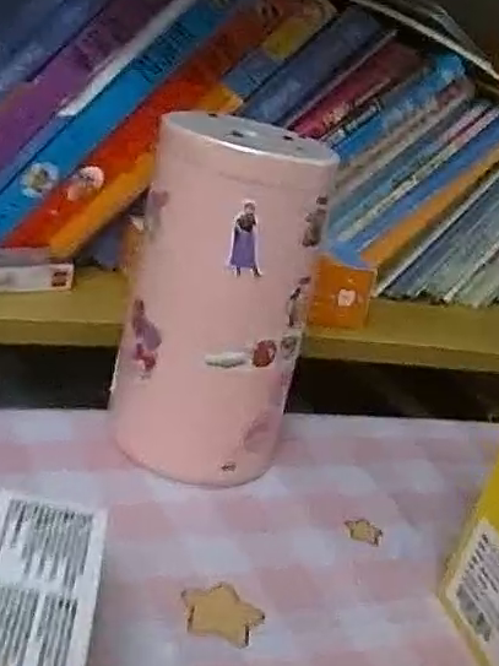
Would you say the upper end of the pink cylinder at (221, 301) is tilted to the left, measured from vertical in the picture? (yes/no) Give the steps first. Ends: upper (245, 120); lower (189, 482)
Result: no
